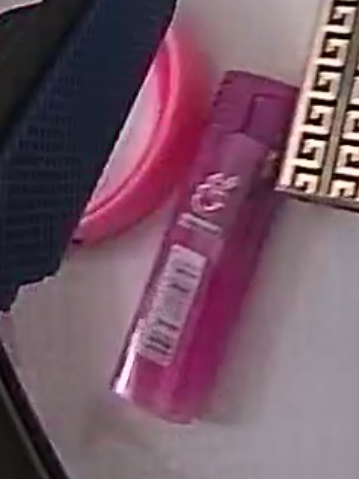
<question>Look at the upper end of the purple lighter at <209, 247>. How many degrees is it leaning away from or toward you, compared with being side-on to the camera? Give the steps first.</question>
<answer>Ends: upper <265, 75>; lower <156, 418>
Axis, lower to upper (right, down, forward): [0.32, -0.94, -0.07]
Result: 4° toward.</answer>
